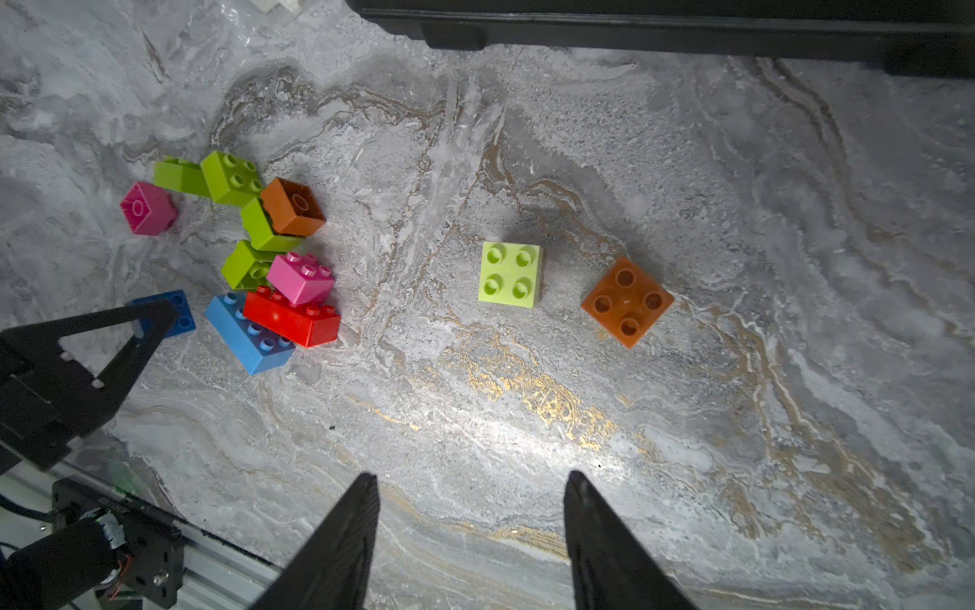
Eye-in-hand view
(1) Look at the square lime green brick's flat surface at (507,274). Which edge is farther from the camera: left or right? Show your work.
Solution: Normal (right, down, forward): x=-0.23, y=0.07, z=-0.97
Result: left
